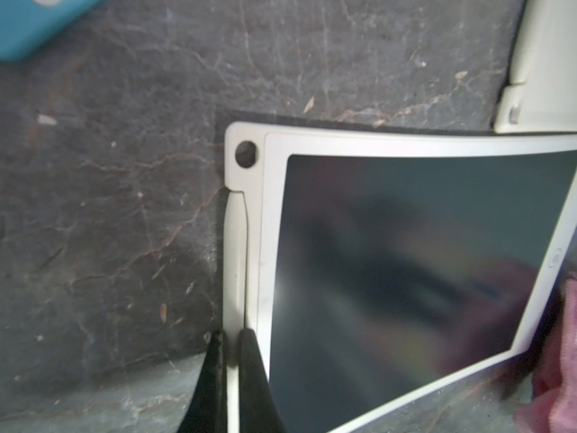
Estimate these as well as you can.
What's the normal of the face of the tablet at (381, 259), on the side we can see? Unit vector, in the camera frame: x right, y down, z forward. (0.50, 0.30, -0.82)
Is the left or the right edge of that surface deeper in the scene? The right edge
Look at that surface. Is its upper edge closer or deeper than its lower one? Closer
